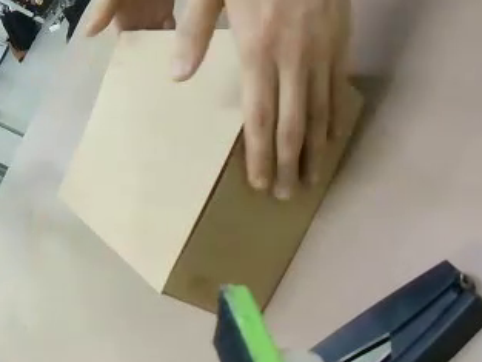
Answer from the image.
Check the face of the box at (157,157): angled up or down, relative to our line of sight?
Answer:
Up
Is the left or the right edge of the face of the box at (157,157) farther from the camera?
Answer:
The left edge
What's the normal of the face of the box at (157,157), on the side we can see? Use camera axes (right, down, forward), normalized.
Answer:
[-0.71, -0.35, -0.61]
